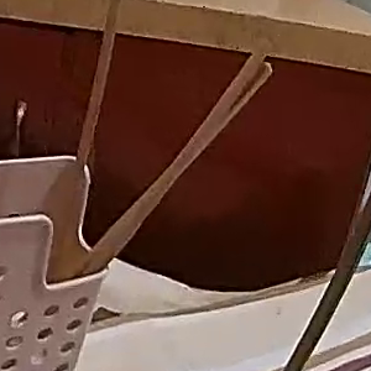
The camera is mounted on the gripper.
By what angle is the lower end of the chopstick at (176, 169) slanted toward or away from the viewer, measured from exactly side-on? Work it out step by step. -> Ends: lower (78, 278); upper (267, 56)
Axis, upper to lower (right, down, forward): (-0.67, 0.74, 0.08)
Result: Away by 4°
